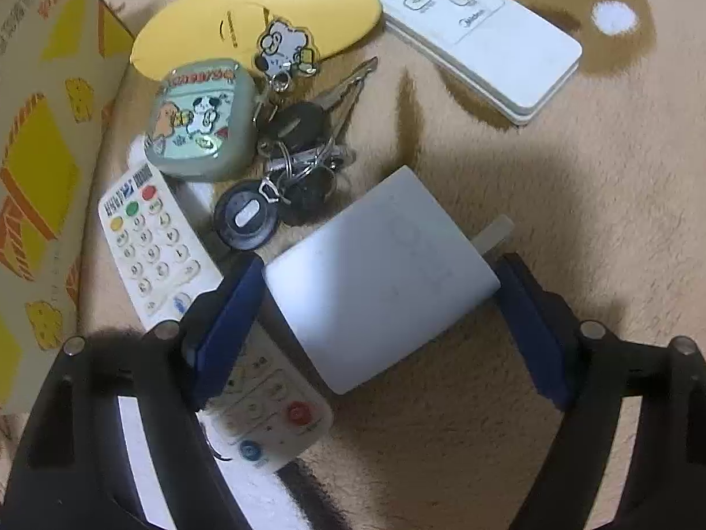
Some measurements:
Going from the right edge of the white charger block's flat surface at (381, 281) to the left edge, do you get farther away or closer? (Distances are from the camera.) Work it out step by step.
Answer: Normal (right, down, forward): [-0.24, -0.10, -0.97]
Result: farther away
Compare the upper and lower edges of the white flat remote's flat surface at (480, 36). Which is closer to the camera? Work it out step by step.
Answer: Normal (right, down, forward): [-0.27, -0.11, -0.96]
Result: lower
